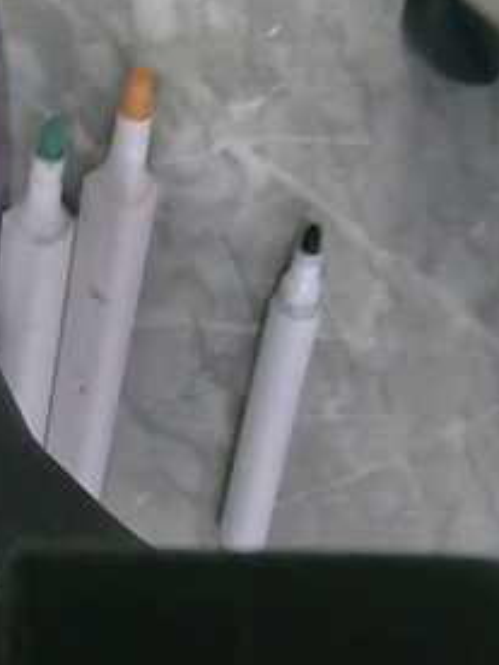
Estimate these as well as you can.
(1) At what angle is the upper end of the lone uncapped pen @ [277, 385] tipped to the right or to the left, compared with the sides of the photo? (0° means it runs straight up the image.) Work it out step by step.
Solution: Ends: upper [314, 222]; lower [238, 550]
Result: right by 13 degrees
